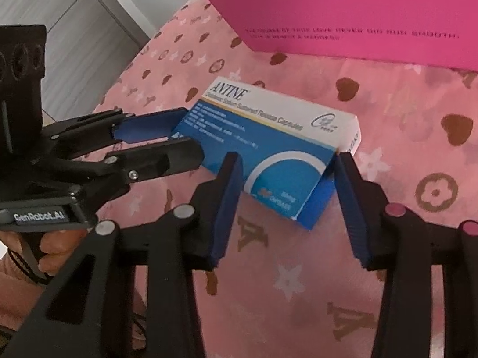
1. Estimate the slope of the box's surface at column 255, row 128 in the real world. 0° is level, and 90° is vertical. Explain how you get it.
Normal (right, down, forward): (-0.52, -0.38, -0.76)
Up: (-0.57, -0.39, -0.73)
Result: 4 degrees
